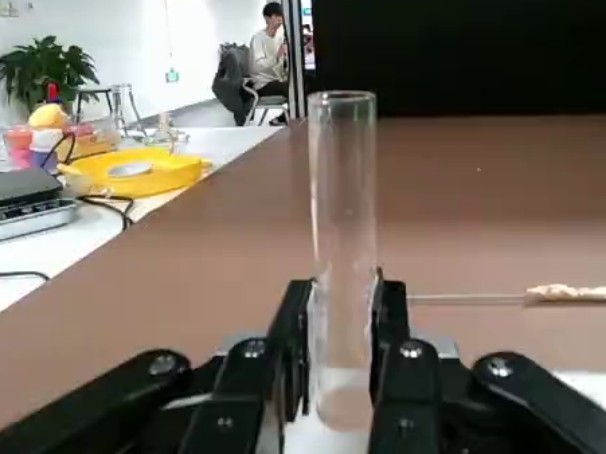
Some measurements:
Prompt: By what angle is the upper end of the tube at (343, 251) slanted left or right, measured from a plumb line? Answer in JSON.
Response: {"direction": "right", "degrees": 4}

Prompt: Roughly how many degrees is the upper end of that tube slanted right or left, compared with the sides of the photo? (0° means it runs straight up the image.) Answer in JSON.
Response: {"direction": "right", "degrees": 1}

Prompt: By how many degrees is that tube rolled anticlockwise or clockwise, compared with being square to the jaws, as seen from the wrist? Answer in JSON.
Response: {"direction": "clockwise", "degrees": 2}

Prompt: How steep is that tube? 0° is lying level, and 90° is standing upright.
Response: 85 degrees

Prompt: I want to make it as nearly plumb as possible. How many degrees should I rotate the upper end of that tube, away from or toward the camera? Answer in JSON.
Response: {"turn": "toward", "degrees": 2}

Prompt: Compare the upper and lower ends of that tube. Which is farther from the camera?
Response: the lower end

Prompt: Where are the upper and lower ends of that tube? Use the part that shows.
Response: (347, 91) and (339, 431)

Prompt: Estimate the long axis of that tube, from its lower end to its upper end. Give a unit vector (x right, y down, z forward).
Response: [0.00, -0.95, -0.31]

